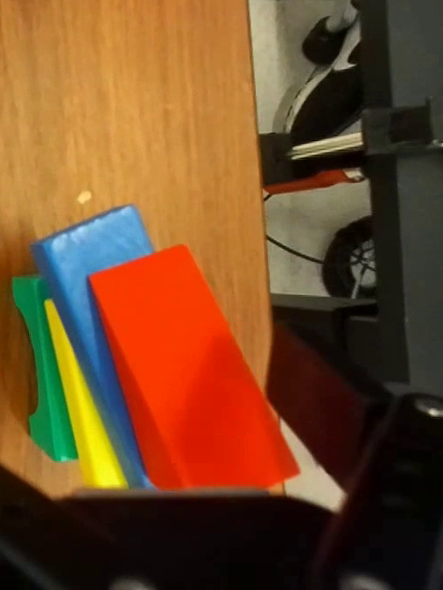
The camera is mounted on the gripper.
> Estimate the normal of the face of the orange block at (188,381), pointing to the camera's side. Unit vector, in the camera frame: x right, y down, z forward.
[0.30, -0.28, -0.91]
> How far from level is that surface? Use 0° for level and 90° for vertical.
22°.
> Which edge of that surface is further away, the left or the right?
Right.
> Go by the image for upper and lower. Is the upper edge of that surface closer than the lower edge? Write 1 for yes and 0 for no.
0
